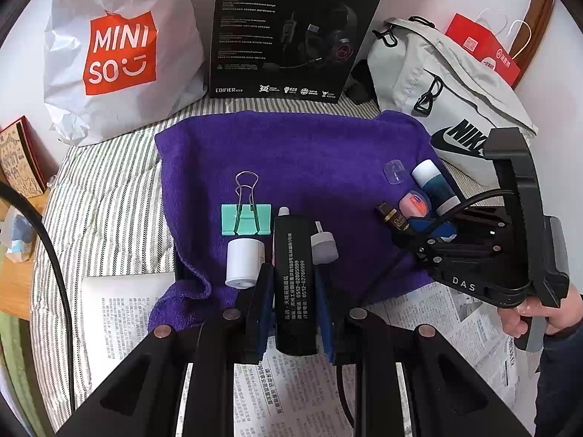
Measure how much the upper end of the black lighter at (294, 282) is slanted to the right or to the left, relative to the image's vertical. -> 2° left.
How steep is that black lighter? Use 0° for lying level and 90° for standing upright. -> 3°.
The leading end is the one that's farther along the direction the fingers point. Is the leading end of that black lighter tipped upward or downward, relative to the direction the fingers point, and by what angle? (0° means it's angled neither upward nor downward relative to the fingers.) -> 47° up.
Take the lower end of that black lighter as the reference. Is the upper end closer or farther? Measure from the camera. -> Farther.
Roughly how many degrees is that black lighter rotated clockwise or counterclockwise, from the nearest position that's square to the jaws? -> 2° CCW.
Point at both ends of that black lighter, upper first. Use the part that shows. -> (292, 207) and (296, 356)
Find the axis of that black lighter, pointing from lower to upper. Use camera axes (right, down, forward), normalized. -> [-0.02, -0.90, 0.44]
